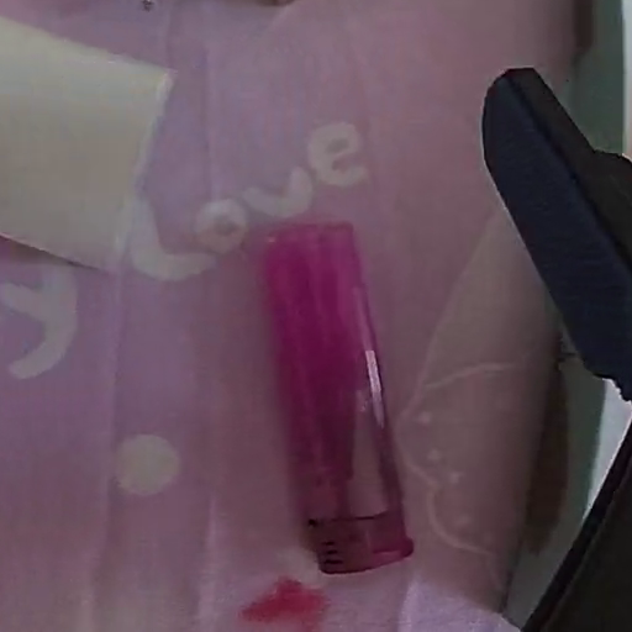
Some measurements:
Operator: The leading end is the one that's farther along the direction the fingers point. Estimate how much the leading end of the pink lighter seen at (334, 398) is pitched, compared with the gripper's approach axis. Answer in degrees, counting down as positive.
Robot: -44
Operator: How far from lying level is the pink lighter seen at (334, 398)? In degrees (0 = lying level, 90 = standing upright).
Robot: 1 degree
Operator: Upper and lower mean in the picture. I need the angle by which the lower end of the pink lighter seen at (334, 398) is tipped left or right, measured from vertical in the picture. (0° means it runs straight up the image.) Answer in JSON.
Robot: {"direction": "right", "degrees": 10}
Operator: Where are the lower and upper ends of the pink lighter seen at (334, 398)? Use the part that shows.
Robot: (363, 572) and (303, 220)
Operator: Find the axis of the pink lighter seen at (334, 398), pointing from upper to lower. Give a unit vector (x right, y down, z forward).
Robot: x=0.17, y=0.98, z=0.06
